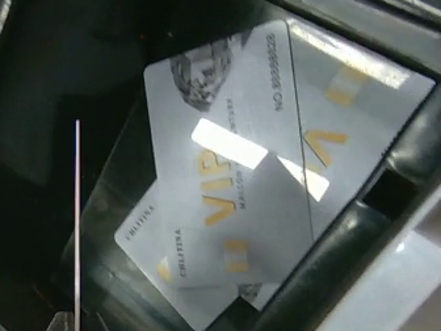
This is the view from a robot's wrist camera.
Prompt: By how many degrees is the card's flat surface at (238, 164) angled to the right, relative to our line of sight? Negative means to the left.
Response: -21

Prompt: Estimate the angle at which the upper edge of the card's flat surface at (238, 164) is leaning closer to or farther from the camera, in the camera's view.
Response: 2° farther

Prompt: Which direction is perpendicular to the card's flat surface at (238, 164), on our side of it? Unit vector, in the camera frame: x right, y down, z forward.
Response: [-0.39, -0.03, -0.92]

